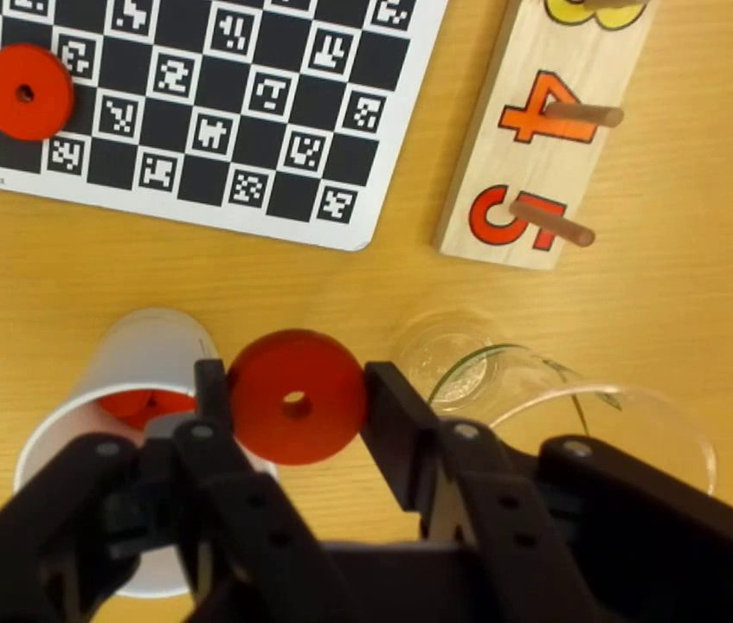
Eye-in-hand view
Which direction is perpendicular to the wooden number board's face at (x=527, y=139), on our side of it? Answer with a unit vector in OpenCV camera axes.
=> (0.25, 0.36, -0.90)
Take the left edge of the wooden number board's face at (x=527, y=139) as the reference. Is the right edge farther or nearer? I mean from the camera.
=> Farther
